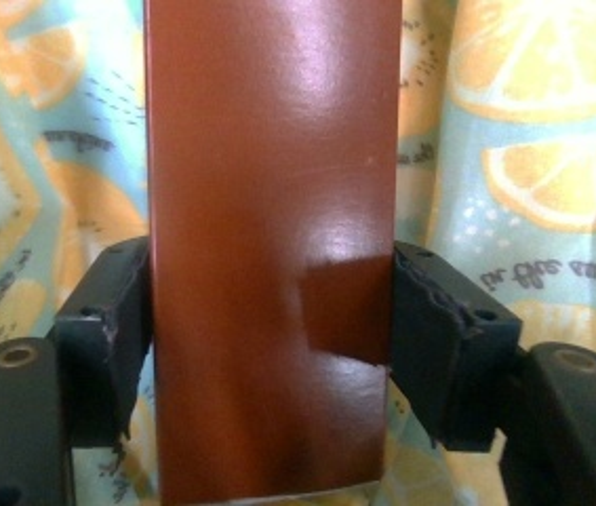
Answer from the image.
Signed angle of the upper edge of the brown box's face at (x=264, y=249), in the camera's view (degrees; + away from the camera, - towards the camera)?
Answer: -4
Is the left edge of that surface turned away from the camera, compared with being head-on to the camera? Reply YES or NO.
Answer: NO
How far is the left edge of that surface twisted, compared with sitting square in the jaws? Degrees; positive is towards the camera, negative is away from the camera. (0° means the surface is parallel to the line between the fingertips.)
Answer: 5
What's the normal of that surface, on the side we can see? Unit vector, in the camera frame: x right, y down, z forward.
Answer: x=0.25, y=0.07, z=-0.96
